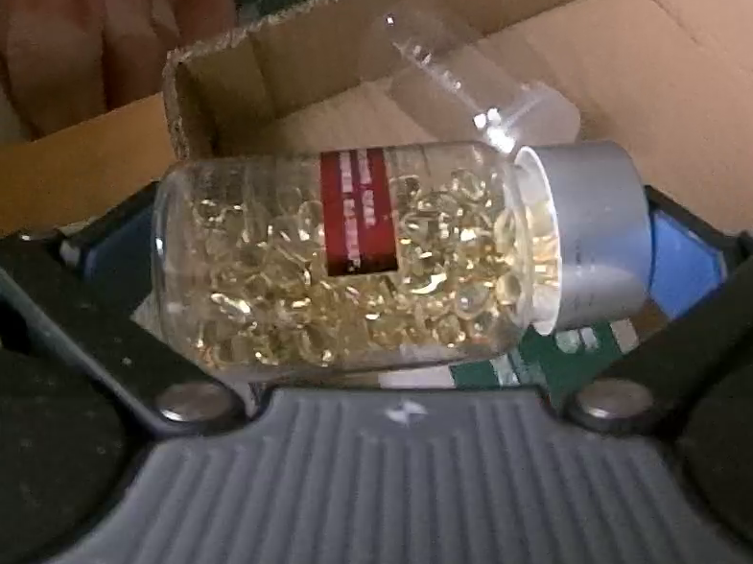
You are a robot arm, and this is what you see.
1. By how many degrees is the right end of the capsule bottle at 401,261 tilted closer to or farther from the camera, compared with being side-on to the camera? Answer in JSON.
{"direction": "farther", "degrees": 6}
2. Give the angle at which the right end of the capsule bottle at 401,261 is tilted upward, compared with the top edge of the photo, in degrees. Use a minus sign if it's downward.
7
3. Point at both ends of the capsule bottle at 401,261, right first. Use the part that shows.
648,219 and 151,282
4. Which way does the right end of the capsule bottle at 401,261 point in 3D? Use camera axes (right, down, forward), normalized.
(0.99, -0.12, 0.05)
